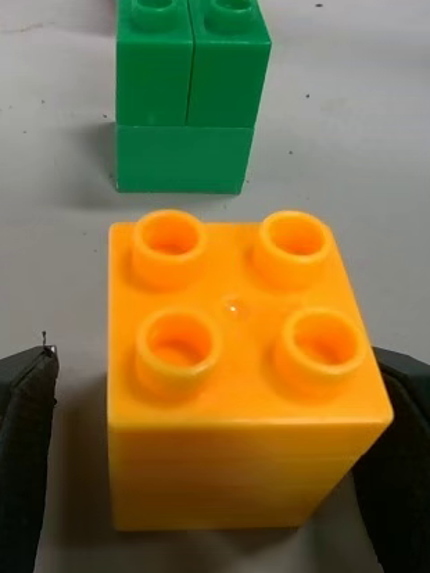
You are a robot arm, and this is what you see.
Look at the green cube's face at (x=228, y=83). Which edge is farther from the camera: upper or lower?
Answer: the lower edge
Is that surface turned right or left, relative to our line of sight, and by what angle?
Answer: right by 11°
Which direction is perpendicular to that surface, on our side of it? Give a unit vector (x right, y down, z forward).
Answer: x=0.16, y=0.62, z=-0.77
